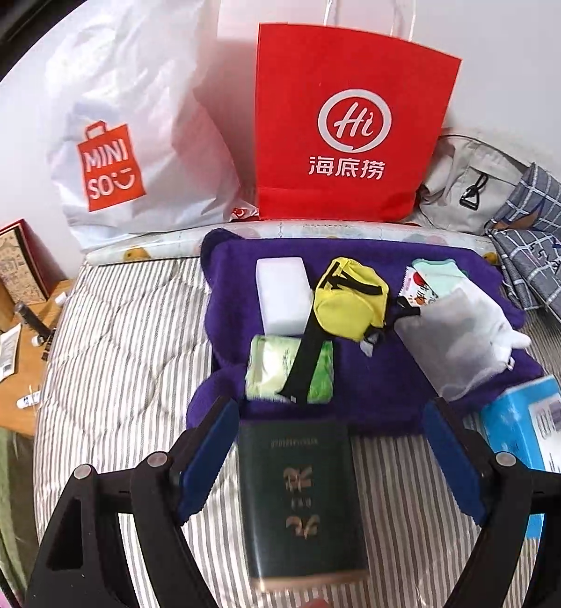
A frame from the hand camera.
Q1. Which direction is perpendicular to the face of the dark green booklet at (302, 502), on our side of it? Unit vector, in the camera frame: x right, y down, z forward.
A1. [0.00, -0.60, -0.80]

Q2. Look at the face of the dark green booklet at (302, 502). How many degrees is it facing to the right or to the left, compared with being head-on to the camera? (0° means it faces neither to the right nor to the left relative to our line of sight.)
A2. 3 degrees right.

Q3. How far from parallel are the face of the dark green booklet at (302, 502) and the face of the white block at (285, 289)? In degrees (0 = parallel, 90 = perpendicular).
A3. 4 degrees.

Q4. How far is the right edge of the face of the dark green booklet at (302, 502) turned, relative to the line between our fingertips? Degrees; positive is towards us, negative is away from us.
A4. -8

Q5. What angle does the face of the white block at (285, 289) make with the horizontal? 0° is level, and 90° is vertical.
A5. 3 degrees.

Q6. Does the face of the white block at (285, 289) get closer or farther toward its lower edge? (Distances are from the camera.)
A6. Closer.

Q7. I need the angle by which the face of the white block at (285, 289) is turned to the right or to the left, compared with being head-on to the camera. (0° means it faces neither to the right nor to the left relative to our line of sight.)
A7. 4 degrees right.

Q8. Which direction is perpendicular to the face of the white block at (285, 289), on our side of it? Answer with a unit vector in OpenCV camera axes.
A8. [0.05, -0.55, -0.83]

